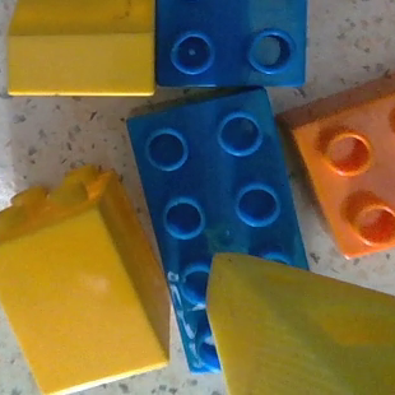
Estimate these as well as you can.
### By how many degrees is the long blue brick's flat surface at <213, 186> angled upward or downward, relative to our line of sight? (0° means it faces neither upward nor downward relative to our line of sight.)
15 degrees downward

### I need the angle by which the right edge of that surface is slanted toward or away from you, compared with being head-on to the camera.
4 degrees away from me

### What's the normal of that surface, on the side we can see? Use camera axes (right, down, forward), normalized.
[0.04, 0.28, -0.96]

